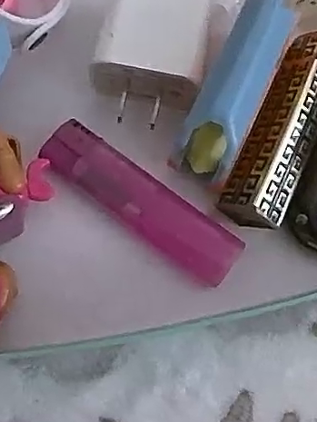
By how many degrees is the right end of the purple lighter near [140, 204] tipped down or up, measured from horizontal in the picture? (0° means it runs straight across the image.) Down by 38°
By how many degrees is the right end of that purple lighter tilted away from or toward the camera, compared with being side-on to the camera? Toward by 6°
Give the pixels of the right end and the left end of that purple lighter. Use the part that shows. [230, 273] and [50, 134]
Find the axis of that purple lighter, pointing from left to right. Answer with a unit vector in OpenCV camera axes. x=0.79, y=0.61, z=-0.06
